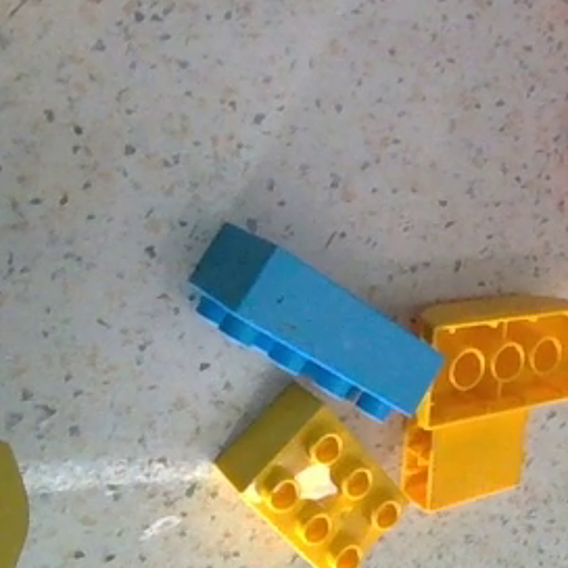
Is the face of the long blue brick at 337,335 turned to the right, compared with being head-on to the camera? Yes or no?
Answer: Yes
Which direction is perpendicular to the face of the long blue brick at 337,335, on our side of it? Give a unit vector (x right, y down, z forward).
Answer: (0.43, 0.24, -0.87)
